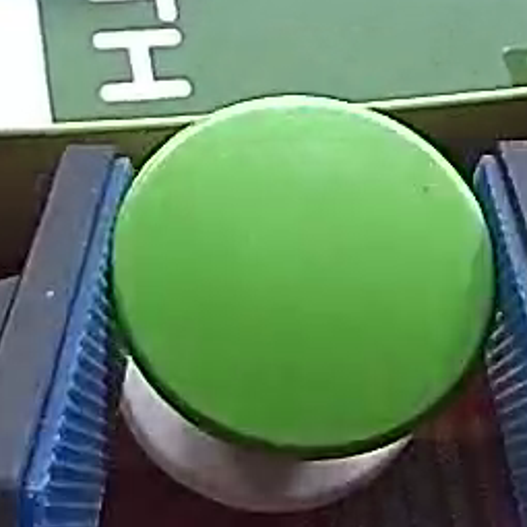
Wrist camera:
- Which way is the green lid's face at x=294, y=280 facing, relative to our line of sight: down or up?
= up
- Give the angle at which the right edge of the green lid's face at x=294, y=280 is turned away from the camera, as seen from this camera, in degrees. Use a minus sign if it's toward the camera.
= 3
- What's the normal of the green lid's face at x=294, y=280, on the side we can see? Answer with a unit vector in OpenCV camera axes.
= x=0.03, y=-0.23, z=-0.97
